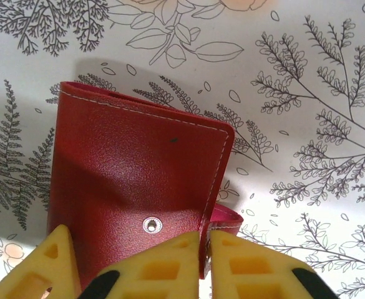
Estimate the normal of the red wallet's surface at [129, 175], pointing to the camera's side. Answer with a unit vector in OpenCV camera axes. [-0.03, 0.27, -0.96]
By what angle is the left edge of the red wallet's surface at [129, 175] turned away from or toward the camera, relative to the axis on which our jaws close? toward the camera by 3 deg
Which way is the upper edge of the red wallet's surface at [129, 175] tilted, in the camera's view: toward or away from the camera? toward the camera
